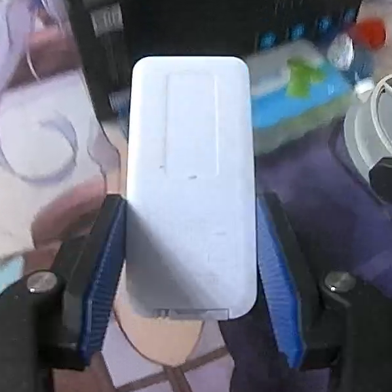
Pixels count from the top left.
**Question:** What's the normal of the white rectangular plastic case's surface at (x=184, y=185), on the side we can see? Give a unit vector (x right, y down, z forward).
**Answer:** (0.08, -0.14, -0.99)

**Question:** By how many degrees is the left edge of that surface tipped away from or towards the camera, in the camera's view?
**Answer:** towards by 3°

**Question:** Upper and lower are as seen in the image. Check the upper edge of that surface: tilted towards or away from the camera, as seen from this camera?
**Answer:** away

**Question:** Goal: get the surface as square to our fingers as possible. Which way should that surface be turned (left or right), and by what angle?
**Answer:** turn it left by 4°

